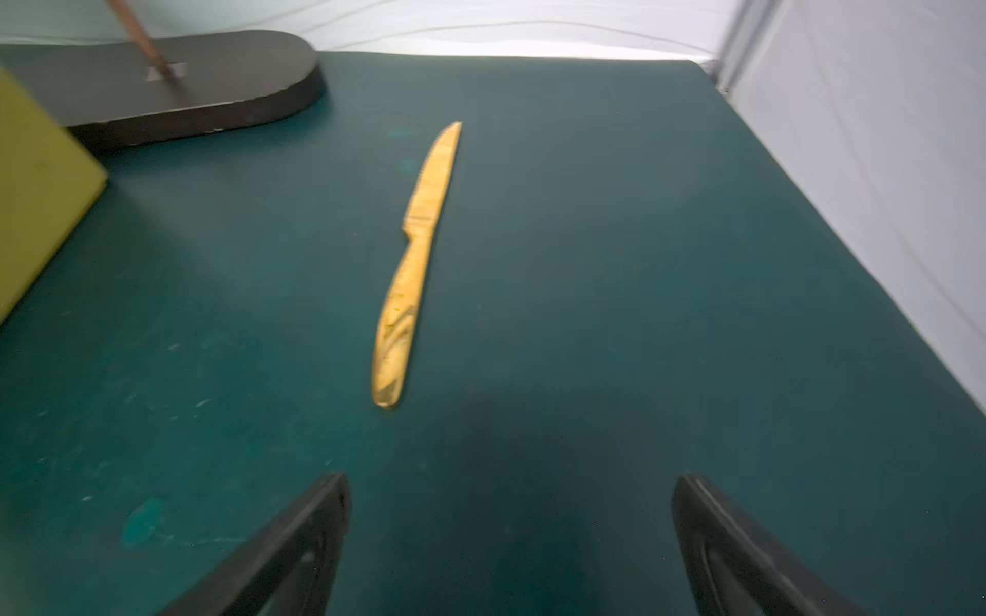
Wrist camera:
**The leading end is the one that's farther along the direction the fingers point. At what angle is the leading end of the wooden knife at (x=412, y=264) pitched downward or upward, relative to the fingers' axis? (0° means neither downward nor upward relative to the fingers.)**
upward by 28°

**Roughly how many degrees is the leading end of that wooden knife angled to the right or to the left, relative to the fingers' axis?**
to the right by 3°

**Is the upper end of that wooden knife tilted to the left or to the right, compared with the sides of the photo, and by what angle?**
to the right by 14°

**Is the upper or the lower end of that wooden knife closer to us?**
the lower end

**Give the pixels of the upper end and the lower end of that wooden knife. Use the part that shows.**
(x=449, y=118) and (x=377, y=406)

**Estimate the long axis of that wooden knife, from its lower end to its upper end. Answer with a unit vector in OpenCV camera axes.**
[0.07, -0.82, 0.57]

